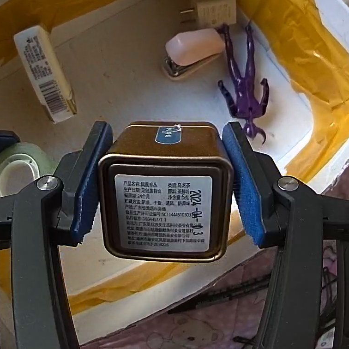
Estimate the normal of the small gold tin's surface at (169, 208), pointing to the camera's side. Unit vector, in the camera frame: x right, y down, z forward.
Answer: (0.00, 0.32, -0.95)
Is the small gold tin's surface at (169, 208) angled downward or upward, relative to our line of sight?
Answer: downward
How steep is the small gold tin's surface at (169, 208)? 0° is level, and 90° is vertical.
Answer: 21°
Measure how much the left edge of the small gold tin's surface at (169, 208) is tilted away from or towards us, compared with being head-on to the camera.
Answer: 1° away from us
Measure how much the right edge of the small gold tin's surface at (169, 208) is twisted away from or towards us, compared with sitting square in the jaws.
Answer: 2° towards us
